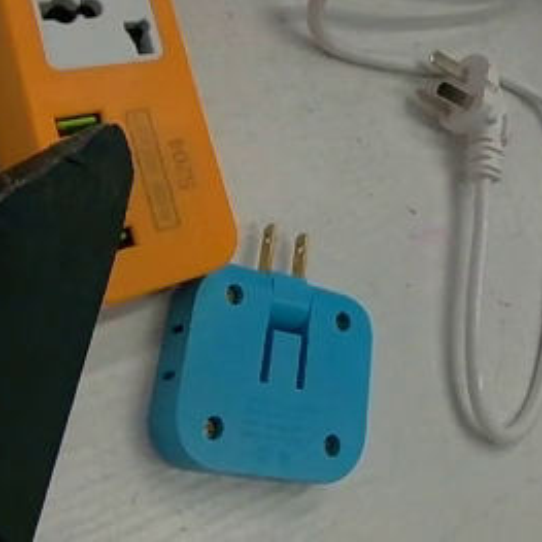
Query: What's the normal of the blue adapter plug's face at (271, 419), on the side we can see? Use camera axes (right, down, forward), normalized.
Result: (0.53, -0.17, -0.83)
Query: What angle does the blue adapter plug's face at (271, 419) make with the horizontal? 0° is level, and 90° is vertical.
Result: 1 degree
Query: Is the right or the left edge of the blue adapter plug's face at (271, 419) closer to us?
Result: left
